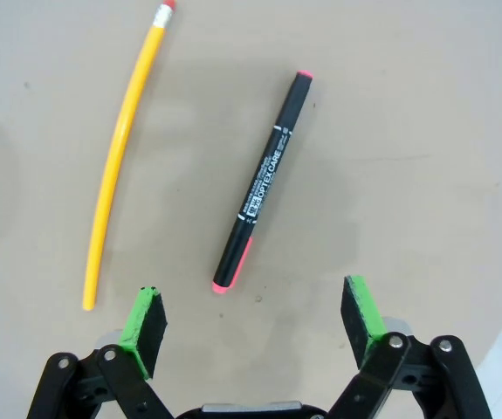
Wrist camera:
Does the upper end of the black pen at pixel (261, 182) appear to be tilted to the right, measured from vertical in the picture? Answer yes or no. Yes
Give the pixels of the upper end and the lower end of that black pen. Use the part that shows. (305, 71) and (218, 293)
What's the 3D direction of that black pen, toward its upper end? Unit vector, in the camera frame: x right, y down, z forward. x=0.36, y=-0.91, z=-0.21
